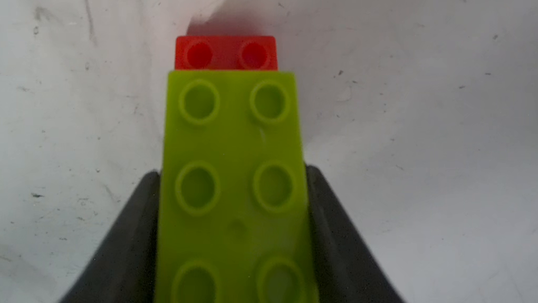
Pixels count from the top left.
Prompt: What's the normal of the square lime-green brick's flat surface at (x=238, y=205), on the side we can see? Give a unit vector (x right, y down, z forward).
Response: [0.14, 0.01, -0.99]

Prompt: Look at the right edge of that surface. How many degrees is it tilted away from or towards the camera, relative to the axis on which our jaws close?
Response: 2 deg away from the camera

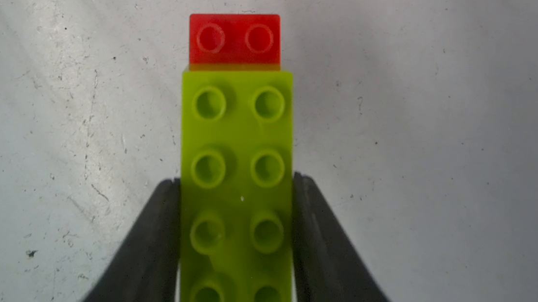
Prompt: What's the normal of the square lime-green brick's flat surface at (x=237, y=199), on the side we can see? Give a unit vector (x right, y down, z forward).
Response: [0.07, 0.26, -0.96]

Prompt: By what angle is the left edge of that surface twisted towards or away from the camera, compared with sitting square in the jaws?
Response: 1 deg away from the camera

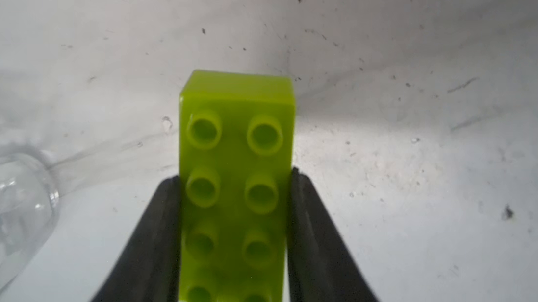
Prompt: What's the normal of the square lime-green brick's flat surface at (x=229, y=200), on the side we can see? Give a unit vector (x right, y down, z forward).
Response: [0.06, 0.42, -0.91]

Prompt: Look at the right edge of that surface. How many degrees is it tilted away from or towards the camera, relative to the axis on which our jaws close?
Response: 2 deg towards the camera

